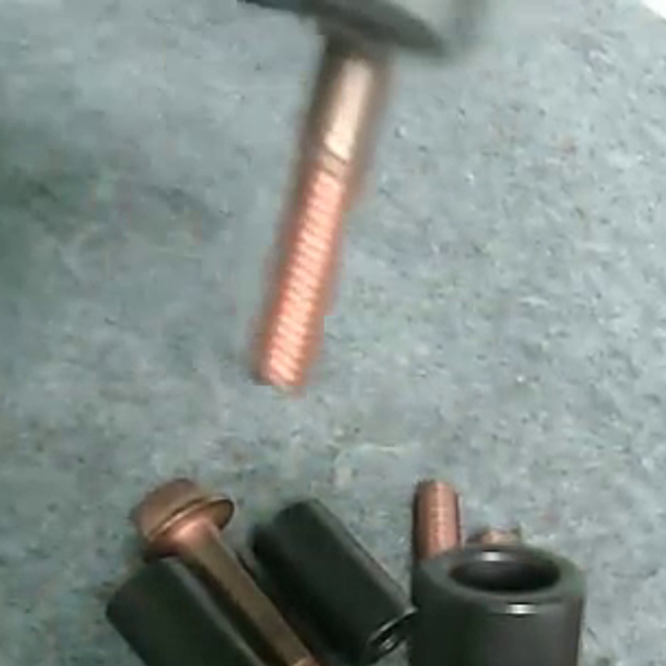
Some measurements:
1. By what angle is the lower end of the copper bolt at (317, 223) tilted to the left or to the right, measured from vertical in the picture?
Left by 14°
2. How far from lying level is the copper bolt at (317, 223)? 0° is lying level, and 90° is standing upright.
47°
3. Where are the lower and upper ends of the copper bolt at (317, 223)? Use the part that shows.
(276, 386) and (361, 48)
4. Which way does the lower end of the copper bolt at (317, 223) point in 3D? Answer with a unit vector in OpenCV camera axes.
(-0.27, 0.96, 0.00)
